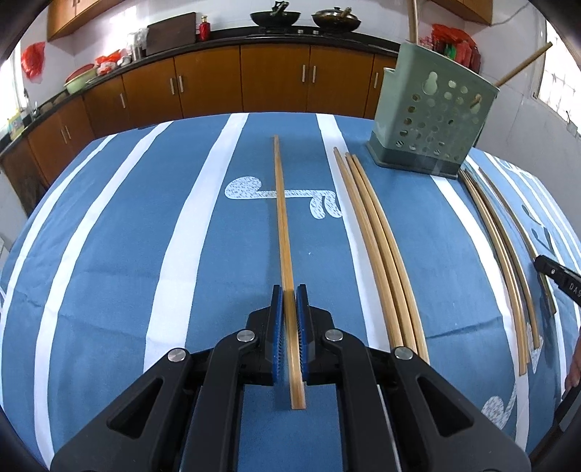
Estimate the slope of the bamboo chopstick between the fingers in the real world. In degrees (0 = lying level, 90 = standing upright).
2°.

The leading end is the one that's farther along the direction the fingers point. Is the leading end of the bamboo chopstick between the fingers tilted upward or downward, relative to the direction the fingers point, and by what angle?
Upward by 34°.

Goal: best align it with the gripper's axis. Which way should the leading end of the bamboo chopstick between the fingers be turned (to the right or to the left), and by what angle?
Turn it to the right by 5°.

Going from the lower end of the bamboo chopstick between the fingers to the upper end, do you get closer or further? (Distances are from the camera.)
Further.

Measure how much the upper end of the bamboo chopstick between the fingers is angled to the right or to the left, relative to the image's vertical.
To the left by 5°.

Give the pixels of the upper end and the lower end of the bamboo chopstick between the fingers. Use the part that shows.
(276, 135) and (298, 409)

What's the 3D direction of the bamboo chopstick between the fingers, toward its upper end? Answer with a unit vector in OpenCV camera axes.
[-0.08, -0.76, 0.65]

